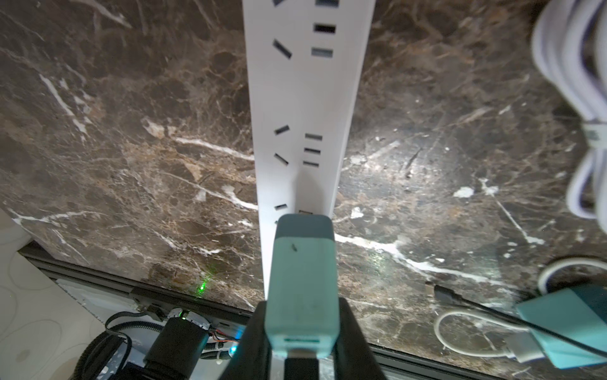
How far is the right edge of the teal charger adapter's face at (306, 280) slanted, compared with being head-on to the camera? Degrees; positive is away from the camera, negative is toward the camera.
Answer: 2
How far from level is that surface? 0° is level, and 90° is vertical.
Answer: 81°
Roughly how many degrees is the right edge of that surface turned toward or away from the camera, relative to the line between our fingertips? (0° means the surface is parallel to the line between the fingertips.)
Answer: away by 1°
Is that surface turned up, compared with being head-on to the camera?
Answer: yes
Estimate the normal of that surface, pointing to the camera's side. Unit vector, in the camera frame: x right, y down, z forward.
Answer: [0.03, -0.68, -0.73]
